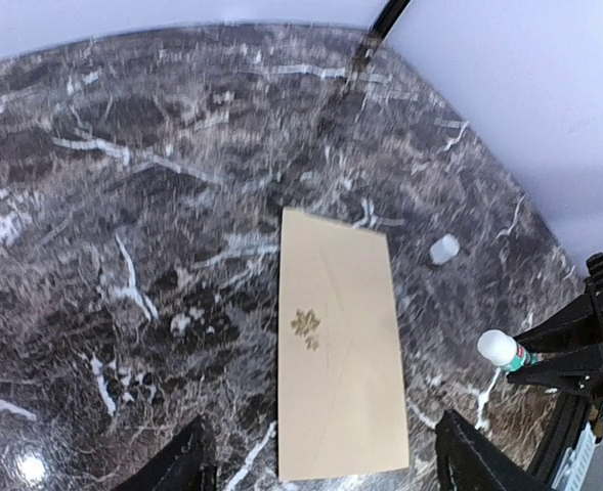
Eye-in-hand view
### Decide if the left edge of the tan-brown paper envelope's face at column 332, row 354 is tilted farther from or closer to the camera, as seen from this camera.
closer

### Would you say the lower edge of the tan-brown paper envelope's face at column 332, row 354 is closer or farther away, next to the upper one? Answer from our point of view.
closer

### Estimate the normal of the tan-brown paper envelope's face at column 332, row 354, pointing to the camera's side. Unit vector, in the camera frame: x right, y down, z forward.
(0.35, -0.48, -0.80)

